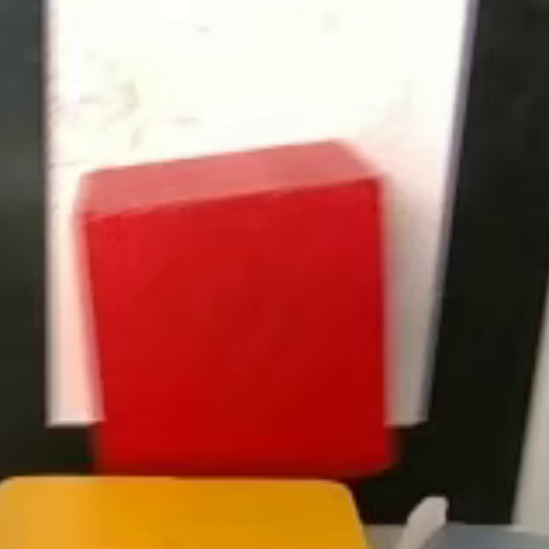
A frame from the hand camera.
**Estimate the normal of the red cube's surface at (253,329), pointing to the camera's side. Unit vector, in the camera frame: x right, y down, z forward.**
[0.10, 0.15, -0.98]

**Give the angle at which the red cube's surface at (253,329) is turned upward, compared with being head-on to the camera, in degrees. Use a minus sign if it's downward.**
-11

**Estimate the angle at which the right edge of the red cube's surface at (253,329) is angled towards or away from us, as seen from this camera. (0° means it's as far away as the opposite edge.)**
5° away from us.

